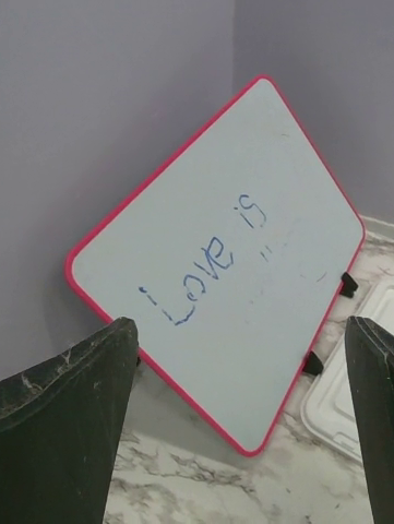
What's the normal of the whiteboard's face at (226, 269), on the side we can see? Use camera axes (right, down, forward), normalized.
(0.60, -0.18, -0.78)
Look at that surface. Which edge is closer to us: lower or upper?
the lower edge
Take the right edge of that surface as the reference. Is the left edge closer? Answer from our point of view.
yes
